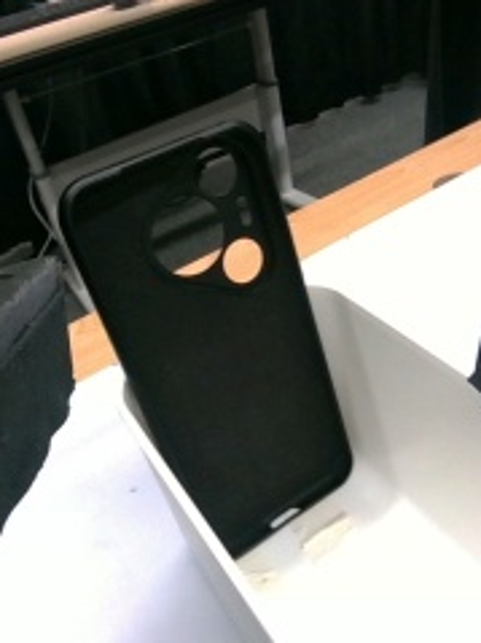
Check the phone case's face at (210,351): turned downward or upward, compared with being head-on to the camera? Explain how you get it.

Normal (right, down, forward): [0.45, 0.22, -0.87]
Result: Downward.

